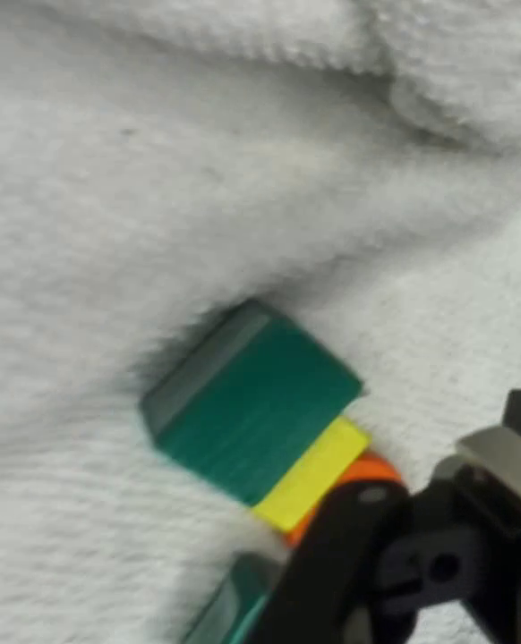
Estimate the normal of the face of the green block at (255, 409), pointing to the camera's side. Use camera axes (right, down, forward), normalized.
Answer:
[0.21, 0.13, -0.97]
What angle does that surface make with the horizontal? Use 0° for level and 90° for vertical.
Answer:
2°
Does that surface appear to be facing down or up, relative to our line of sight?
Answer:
down
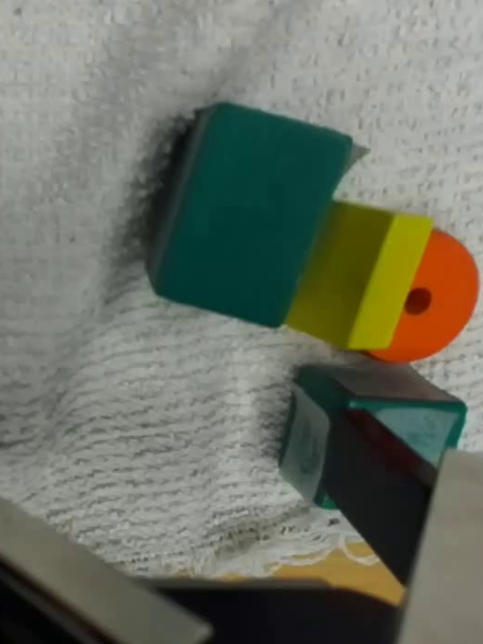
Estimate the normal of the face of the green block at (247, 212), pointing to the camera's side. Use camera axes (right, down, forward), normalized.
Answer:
[0.21, 0.28, -0.94]
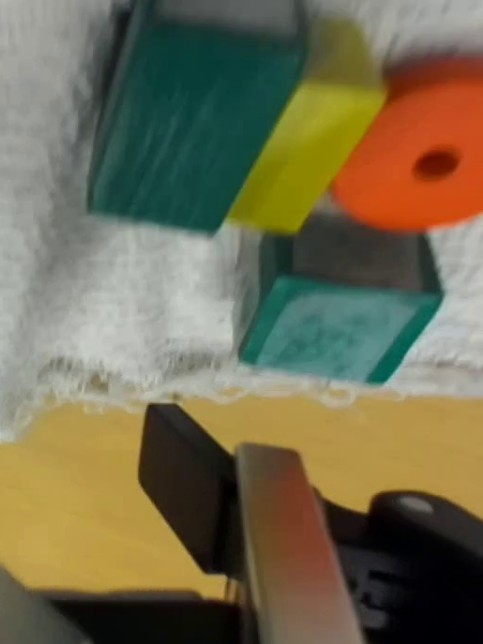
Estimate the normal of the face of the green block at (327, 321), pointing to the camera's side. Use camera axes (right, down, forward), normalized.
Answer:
[0.08, 0.69, -0.72]
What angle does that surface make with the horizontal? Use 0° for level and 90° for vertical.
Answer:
2°
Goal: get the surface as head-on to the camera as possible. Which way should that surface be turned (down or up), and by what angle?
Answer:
turn it up by 44°
